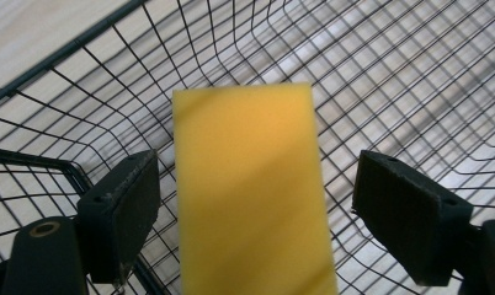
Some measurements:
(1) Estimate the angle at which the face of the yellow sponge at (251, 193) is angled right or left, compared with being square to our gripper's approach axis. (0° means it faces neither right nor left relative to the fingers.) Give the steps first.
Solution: Normal (right, down, forward): x=0.04, y=-0.17, z=-0.98
Fingers: x=-0.05, y=-0.30, z=0.95
Result: 0°
